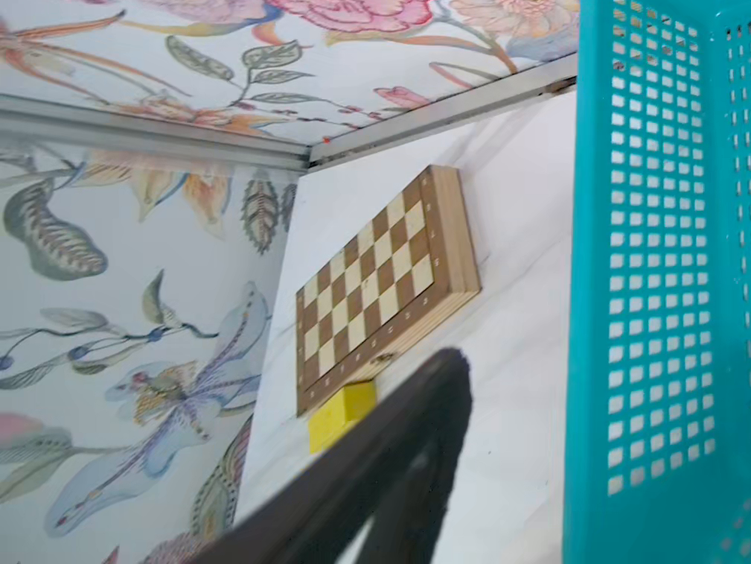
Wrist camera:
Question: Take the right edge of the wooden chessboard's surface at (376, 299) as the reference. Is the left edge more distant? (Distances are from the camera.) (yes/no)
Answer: yes

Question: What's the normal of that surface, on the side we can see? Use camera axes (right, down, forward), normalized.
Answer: (-0.87, -0.05, -0.48)

